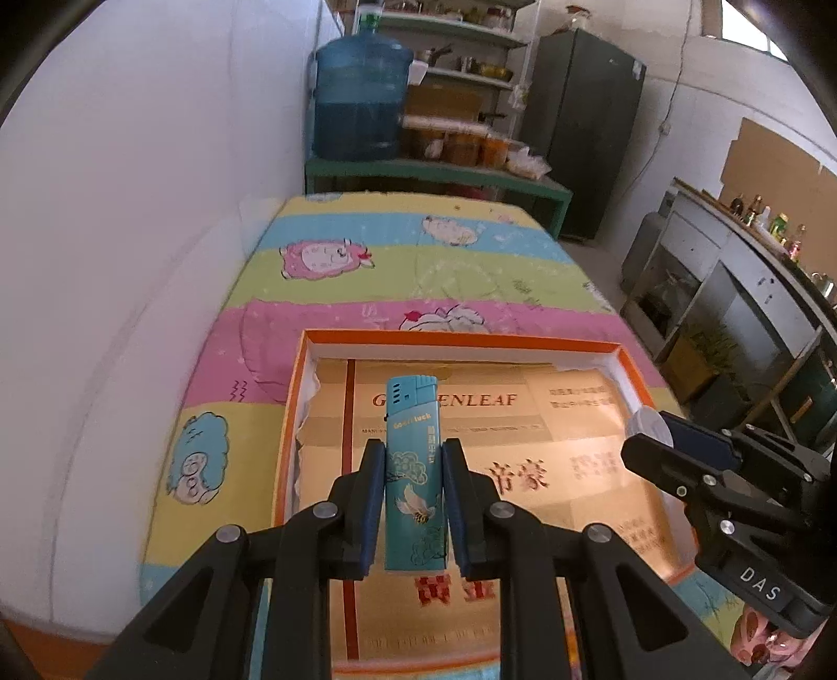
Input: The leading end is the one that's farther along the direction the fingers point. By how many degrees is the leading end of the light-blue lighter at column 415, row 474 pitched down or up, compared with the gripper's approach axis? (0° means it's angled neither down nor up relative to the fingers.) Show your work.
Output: Ends: upper column 413, row 375; lower column 417, row 571
Axis, lower to upper (right, down, forward): x=-0.03, y=-0.77, z=0.64
Fingers: x=-0.02, y=-0.19, z=0.98
Result: up by 39°
